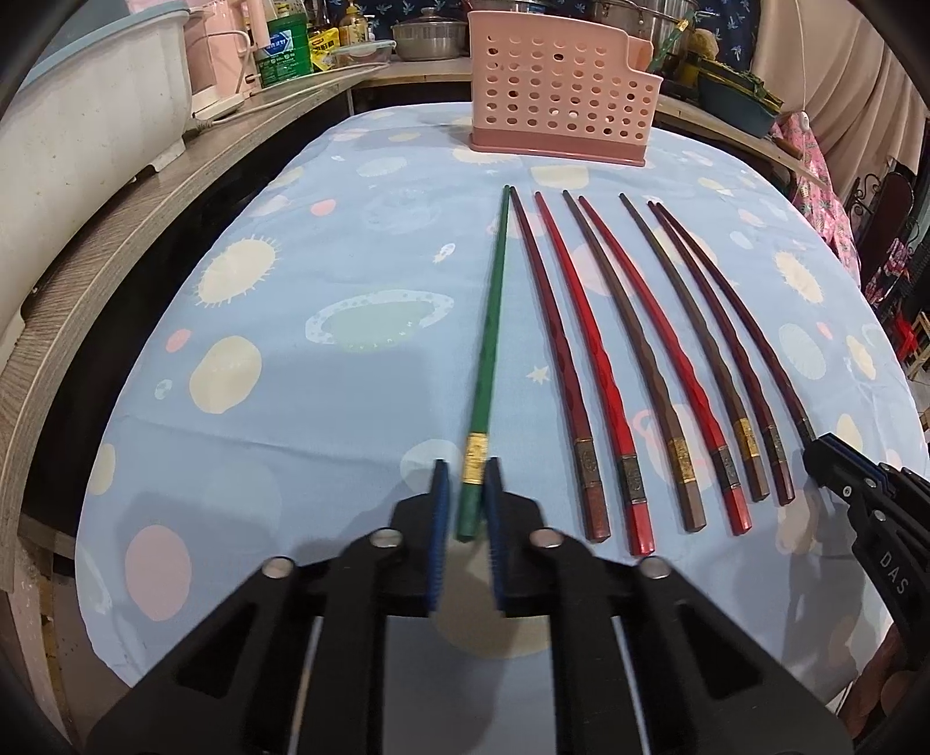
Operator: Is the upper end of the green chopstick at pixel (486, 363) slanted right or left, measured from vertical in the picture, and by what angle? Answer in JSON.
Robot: {"direction": "right", "degrees": 7}
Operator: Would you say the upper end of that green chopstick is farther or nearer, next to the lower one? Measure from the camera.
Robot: Farther
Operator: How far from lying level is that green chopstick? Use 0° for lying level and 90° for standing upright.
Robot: 0°
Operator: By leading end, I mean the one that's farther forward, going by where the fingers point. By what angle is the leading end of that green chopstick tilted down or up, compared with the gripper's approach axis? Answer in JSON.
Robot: {"direction": "up", "degrees": 42}
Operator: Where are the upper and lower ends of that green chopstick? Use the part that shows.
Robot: (507, 185) and (463, 541)
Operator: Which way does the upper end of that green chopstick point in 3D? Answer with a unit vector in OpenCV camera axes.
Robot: [0.13, -0.83, 0.54]
